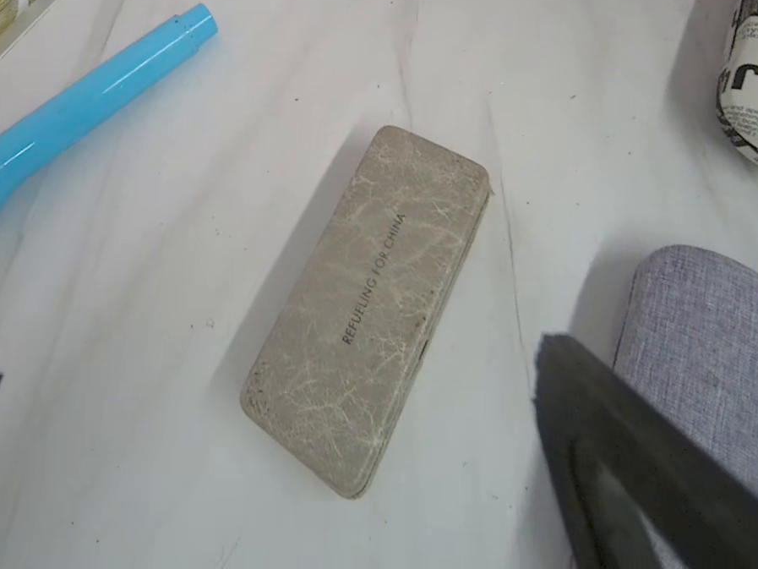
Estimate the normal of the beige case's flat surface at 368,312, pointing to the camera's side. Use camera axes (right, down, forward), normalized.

(-0.06, -0.25, -0.97)

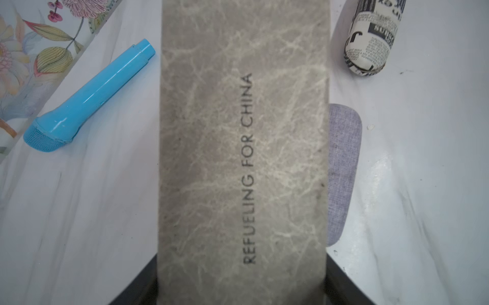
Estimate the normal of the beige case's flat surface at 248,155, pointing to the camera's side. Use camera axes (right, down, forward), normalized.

(0.00, 0.04, -1.00)

